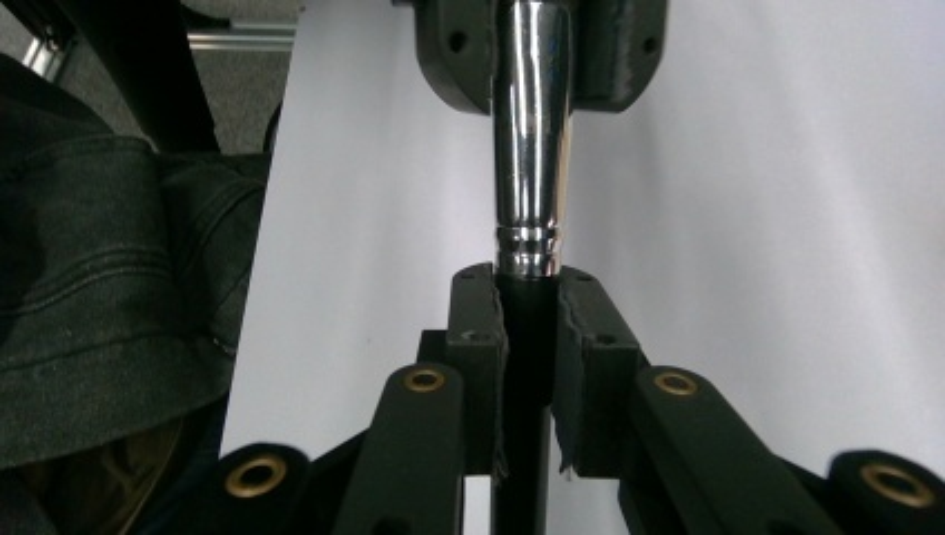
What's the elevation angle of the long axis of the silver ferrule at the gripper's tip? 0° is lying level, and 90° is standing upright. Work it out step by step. Ends: lower (525,277); upper (537,2)
Axis, upper to lower (right, down, forward): [0.00, 0.94, 0.35]
Up: [0.01, -0.41, -0.91]
Result: 44°
